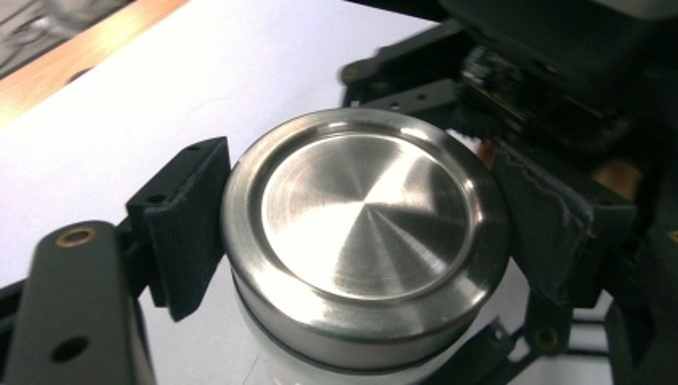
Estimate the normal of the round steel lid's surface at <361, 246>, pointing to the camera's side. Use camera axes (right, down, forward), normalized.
[0.04, -0.55, -0.84]
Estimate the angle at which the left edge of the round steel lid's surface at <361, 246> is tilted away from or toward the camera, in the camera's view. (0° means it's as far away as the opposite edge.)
6 deg toward the camera
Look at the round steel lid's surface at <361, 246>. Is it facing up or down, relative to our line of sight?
Up
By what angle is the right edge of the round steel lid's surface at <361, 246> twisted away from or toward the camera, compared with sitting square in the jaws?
2 deg away from the camera
